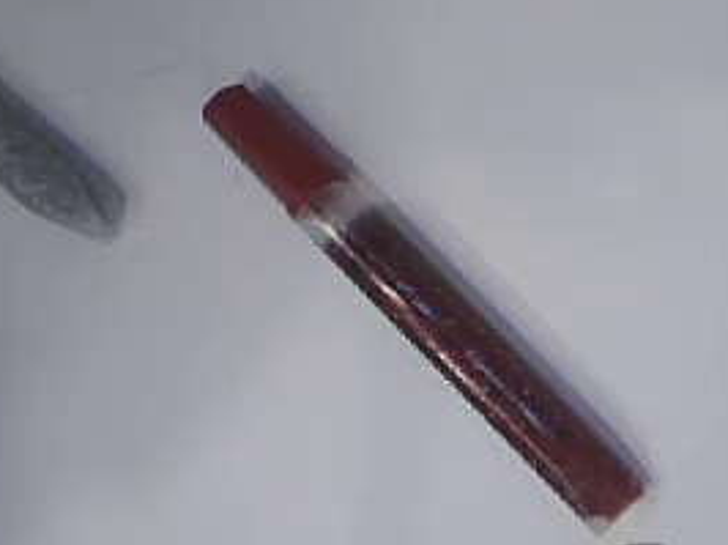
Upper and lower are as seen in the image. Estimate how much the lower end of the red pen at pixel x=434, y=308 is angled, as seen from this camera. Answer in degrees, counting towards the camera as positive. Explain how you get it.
Ends: lower x=627, y=507; upper x=222, y=90
Axis, upper to lower (right, down, forward): (0.63, 0.70, -0.35)
Result: 18
